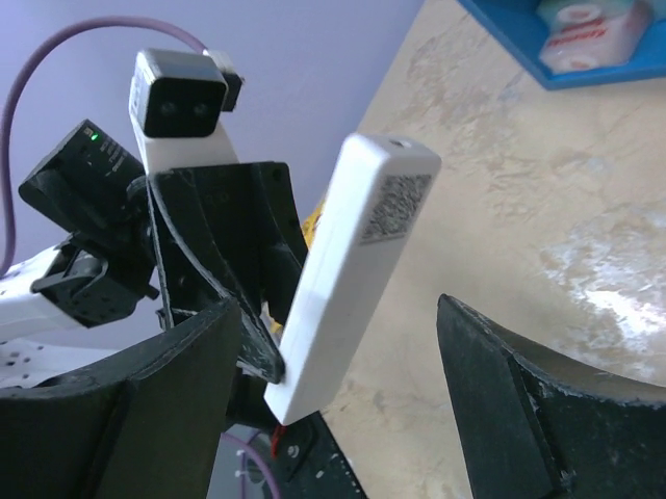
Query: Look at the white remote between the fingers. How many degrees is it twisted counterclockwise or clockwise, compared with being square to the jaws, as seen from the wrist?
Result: 16 deg CW
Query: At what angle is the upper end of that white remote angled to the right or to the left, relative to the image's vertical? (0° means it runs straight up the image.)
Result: 19 deg right
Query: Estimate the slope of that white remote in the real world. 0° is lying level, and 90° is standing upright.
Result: 20 deg
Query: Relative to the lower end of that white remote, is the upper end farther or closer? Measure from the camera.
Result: closer
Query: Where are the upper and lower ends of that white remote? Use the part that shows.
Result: 395,134 and 292,428
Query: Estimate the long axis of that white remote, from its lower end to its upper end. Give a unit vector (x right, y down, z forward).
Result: [0.26, -0.82, -0.52]
